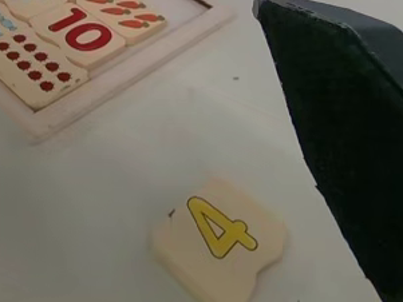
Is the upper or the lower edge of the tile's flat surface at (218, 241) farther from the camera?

upper

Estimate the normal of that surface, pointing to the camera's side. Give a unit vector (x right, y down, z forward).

(0.27, -0.64, -0.72)

